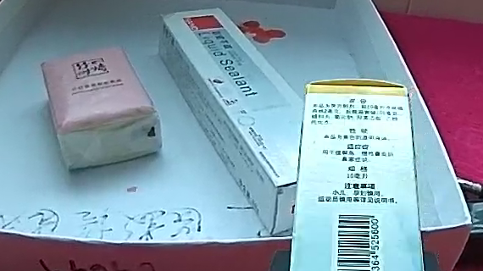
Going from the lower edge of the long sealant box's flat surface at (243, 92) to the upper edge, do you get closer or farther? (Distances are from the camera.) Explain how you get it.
Normal (right, down, forward): (0.07, -0.80, -0.60)
Result: Farther.
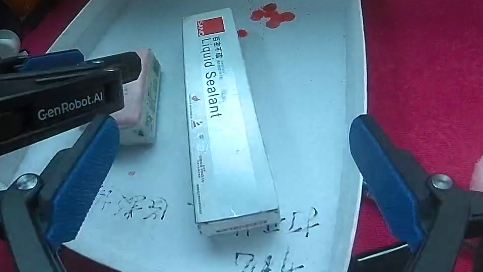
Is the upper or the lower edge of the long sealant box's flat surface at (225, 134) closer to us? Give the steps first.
Normal (right, down, forward): (-0.13, -0.50, -0.86)
Result: Lower.
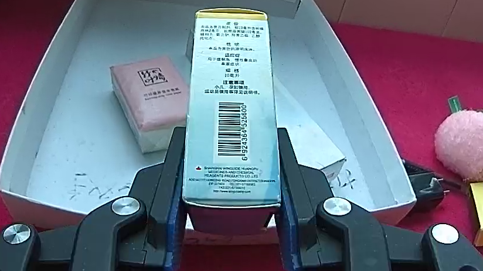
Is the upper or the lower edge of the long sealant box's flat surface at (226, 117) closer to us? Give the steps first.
Normal (right, down, forward): (0.06, -0.43, -0.90)
Result: Lower.
